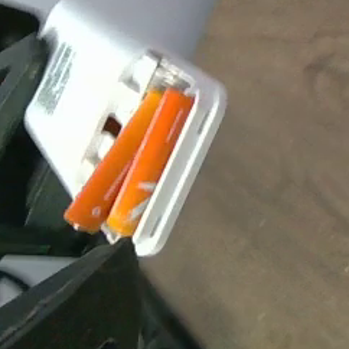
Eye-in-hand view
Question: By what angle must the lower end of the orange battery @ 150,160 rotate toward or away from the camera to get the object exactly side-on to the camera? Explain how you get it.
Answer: Ends: lower 116,233; upper 182,91
Axis, upper to lower (right, down, forward): x=-0.37, y=0.90, z=0.24
Result: Turn it toward the camera by 14 degrees.

